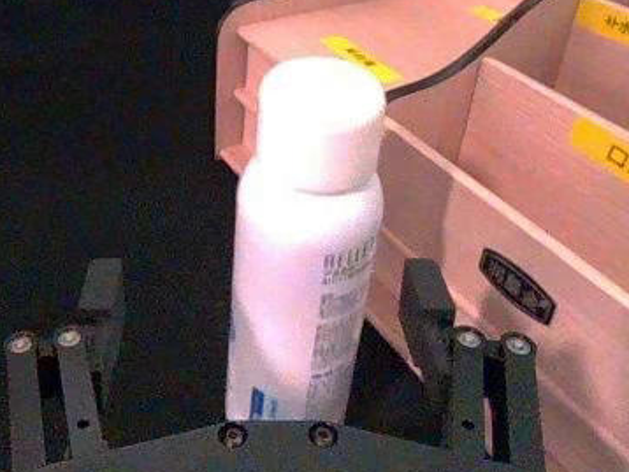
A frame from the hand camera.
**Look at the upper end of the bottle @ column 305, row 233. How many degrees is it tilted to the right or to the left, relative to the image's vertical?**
right by 5 degrees

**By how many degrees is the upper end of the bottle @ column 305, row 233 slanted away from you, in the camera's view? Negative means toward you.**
-40

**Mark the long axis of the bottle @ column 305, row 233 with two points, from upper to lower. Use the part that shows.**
column 319, row 58 and column 289, row 428

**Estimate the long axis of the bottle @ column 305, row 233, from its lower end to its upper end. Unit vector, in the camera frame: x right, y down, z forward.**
(0.08, -0.79, -0.61)

